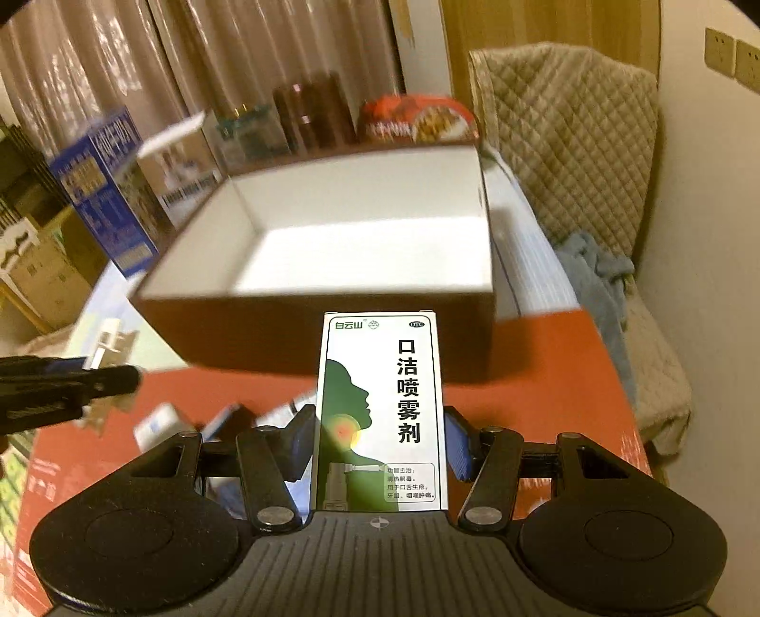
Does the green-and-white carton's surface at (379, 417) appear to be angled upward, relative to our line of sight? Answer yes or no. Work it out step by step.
Normal (right, down, forward): (-0.07, -0.55, -0.83)
Result: Yes.
